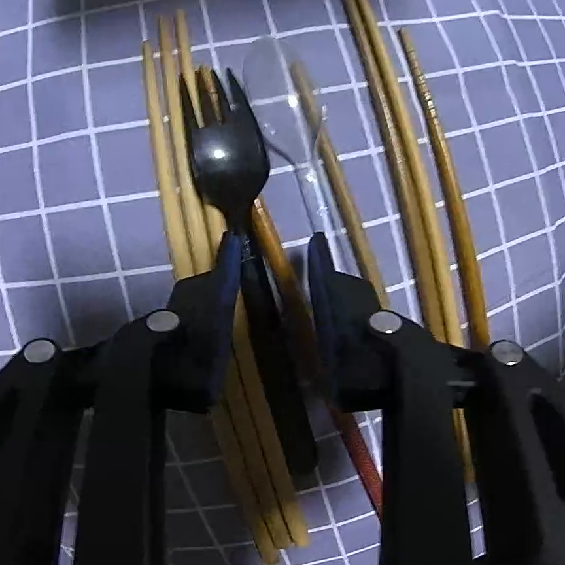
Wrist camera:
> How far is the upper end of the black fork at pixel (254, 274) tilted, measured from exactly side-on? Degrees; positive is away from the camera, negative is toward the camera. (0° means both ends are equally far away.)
-15
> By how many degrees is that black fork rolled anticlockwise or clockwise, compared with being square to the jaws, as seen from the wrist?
anticlockwise by 13 degrees
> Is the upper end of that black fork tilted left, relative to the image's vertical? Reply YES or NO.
YES
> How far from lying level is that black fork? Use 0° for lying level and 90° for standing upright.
5 degrees
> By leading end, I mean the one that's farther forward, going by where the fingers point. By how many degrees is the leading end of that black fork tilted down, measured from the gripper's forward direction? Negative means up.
-68
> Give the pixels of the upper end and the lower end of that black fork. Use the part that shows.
(212, 68) and (303, 475)
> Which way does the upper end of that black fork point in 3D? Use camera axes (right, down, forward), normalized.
(-0.20, -0.95, -0.23)
